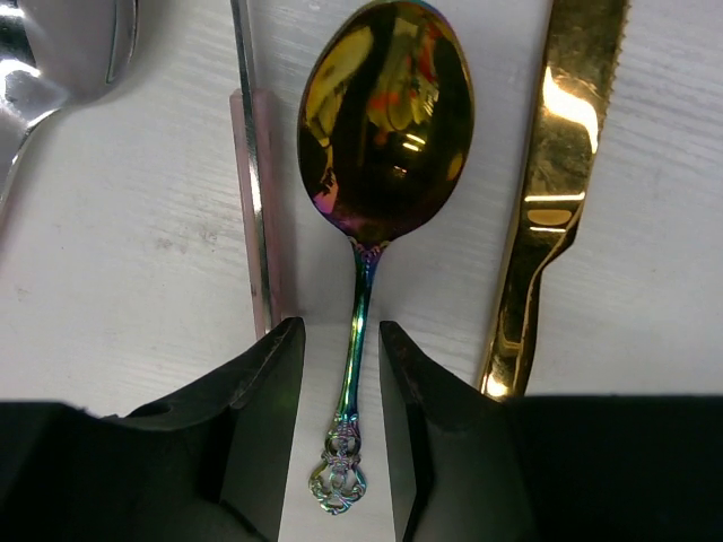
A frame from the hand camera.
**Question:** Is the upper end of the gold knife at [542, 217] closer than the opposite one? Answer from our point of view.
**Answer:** yes

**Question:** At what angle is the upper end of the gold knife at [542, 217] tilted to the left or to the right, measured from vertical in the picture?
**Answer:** 14° right

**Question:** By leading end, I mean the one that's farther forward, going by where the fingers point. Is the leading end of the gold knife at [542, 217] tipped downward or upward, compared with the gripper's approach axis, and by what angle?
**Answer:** 69° up

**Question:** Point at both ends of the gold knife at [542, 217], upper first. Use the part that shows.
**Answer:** [597, 0] and [495, 398]

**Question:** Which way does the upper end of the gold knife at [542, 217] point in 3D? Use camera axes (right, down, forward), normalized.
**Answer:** (0.04, -0.87, -0.49)

